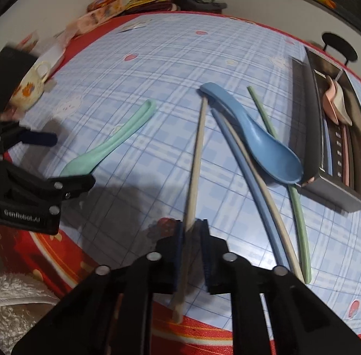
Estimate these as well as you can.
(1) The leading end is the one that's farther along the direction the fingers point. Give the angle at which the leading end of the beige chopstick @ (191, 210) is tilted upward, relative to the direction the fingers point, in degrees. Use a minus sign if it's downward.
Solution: 57
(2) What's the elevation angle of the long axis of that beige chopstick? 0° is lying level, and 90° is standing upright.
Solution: 0°.
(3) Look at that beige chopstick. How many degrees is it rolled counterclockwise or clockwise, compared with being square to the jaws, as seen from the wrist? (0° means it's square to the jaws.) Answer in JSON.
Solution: {"direction": "CW", "degrees": 8}
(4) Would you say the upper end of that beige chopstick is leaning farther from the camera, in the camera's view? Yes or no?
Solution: Yes.
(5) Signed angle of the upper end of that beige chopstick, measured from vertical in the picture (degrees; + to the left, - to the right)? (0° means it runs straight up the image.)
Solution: -7
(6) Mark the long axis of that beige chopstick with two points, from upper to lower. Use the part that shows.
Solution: (203, 96) and (177, 323)
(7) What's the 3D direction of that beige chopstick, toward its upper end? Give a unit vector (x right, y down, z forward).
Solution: x=0.13, y=-0.93, z=0.33
